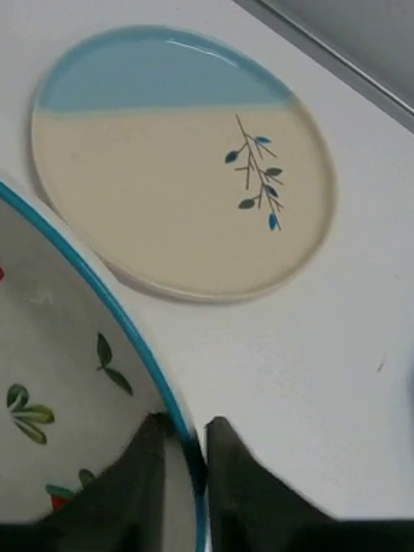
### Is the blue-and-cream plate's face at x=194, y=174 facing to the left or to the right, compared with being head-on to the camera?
To the right.

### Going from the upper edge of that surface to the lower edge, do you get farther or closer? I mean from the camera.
Closer.

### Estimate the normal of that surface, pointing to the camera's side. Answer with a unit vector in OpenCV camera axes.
x=0.35, y=-0.44, z=-0.83

